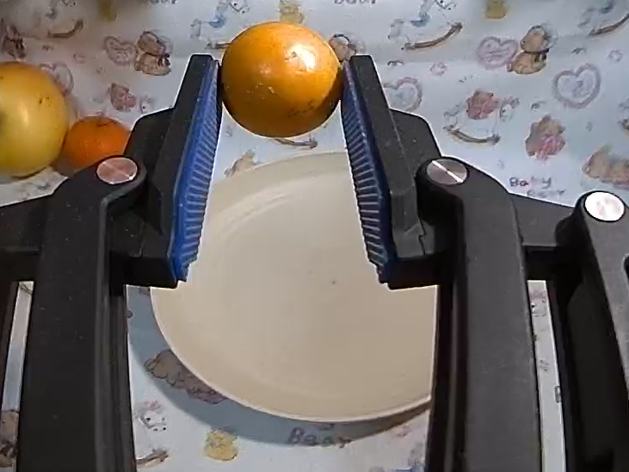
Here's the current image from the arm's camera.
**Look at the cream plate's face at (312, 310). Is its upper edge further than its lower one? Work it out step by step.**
Normal (right, down, forward): [-0.02, -0.65, -0.76]
Result: yes

